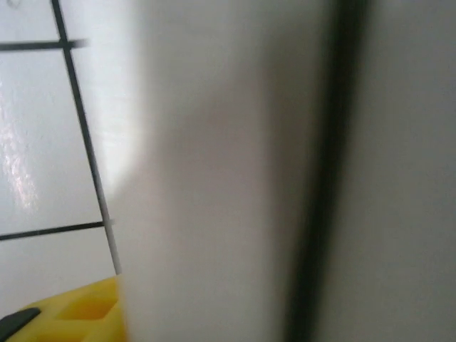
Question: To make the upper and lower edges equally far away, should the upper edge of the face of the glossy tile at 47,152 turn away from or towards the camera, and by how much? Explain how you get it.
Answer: Normal (right, down, forward): (0.19, 0.32, -0.93)
Result: Turn it away from the camera by 16 degrees

